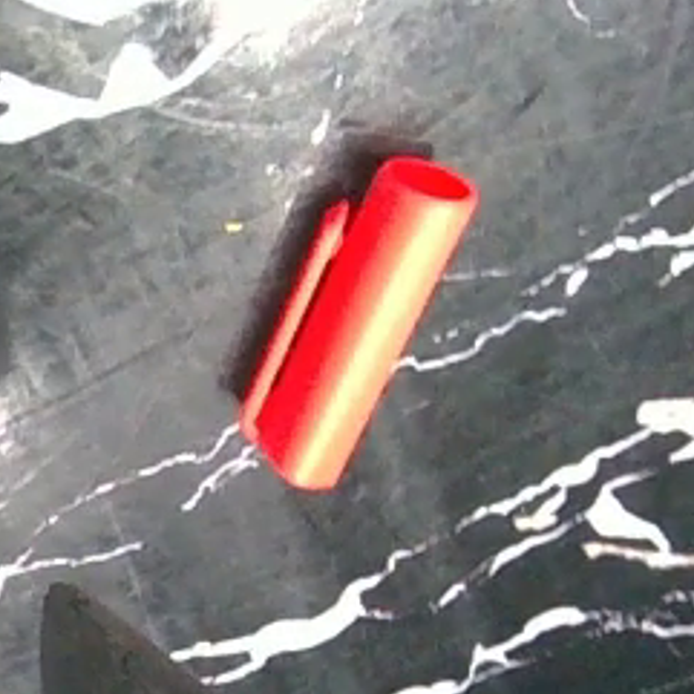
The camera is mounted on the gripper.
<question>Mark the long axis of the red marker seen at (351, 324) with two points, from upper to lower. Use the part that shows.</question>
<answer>(429, 162) and (277, 476)</answer>
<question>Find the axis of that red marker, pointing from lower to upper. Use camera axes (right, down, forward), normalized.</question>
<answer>(0.37, -0.82, -0.43)</answer>
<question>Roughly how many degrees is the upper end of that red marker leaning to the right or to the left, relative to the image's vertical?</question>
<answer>Right by 26°.</answer>
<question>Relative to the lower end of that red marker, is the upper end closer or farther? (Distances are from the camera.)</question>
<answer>Closer.</answer>
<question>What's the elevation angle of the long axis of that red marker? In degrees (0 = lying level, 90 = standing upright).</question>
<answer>3°.</answer>
